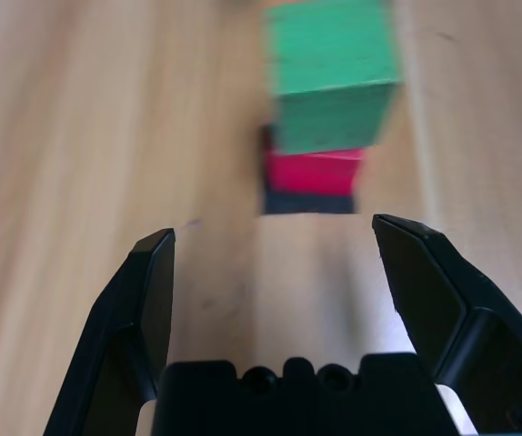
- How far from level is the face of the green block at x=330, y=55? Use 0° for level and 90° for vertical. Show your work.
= Normal (right, down, forward): x=-0.09, y=-0.35, z=-0.93
Up: x=-0.08, y=-0.34, z=-0.94
Result: 0°
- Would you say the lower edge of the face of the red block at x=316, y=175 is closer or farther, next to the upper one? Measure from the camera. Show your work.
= Normal (right, down, forward): x=-0.14, y=0.94, z=-0.31
Result: Farther
